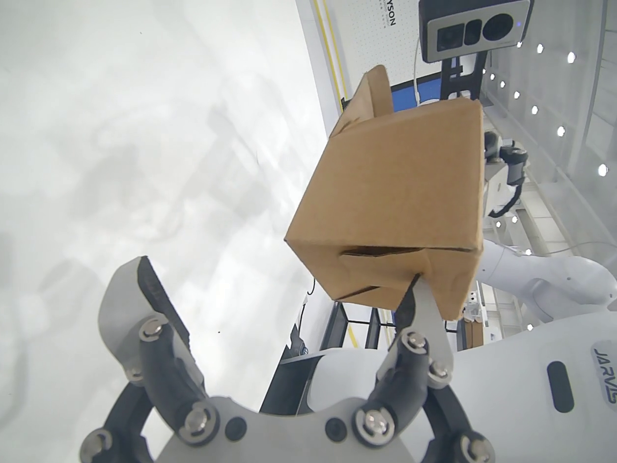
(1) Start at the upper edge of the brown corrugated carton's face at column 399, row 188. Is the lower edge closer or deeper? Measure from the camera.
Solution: closer
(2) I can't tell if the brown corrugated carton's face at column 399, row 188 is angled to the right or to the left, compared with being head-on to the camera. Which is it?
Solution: left
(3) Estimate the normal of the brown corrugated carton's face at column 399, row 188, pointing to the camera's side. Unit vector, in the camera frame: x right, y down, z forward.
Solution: (-0.41, -0.56, -0.72)
